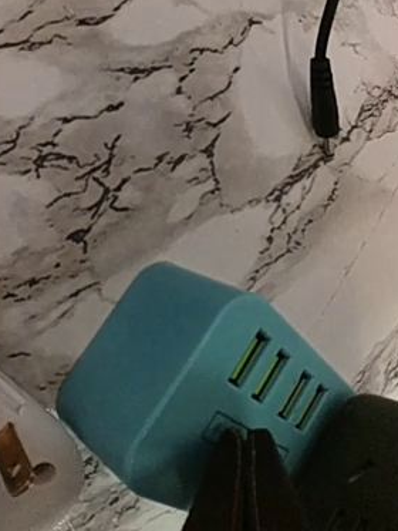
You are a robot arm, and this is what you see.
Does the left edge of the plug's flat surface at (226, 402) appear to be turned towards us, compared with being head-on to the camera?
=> Yes.
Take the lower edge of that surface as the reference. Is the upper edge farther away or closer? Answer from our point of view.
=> Closer.
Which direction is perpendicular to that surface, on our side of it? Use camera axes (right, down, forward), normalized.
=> (0.59, 0.17, -0.79)
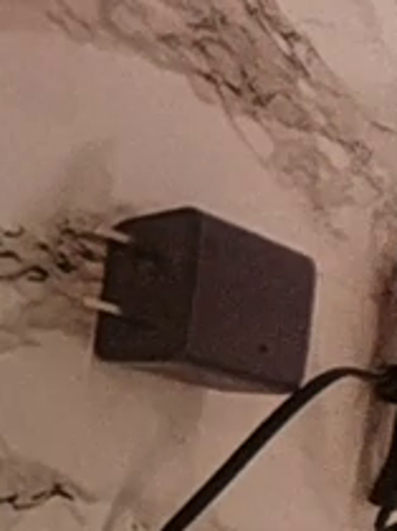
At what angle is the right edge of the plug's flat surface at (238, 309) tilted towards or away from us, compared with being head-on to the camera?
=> Away by 45°.
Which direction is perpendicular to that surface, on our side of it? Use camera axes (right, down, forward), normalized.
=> (0.67, -0.08, -0.74)
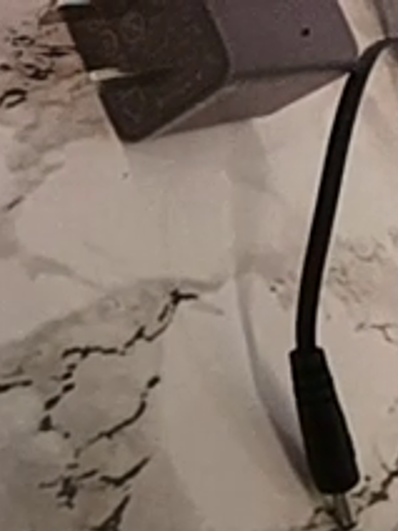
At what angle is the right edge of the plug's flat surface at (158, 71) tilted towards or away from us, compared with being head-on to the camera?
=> Towards by 44°.
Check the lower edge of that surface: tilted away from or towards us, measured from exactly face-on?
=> Away.
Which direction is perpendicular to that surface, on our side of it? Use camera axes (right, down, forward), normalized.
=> (-0.66, 0.32, -0.69)
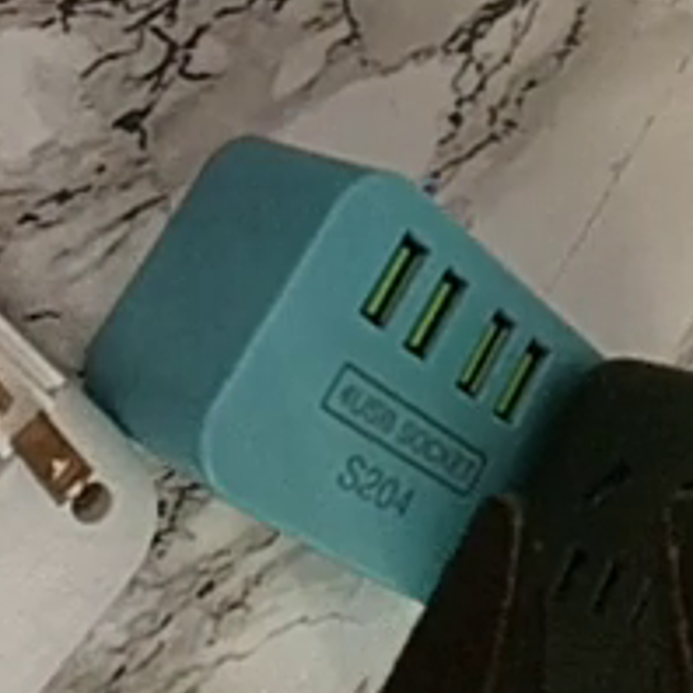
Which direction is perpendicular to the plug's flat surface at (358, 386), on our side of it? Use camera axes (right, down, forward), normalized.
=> (0.59, 0.22, -0.78)
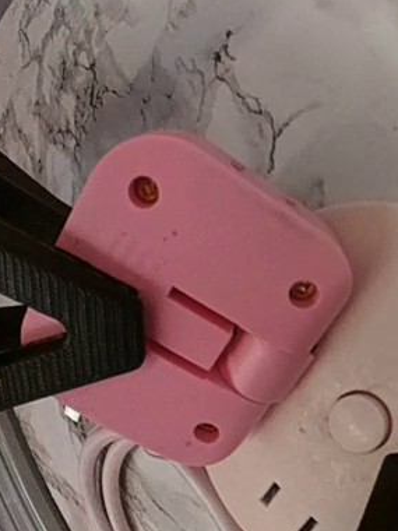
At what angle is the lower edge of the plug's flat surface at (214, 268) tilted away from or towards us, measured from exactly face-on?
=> Away by 21°.
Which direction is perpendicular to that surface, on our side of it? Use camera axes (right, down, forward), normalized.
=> (-0.10, 0.35, -0.93)
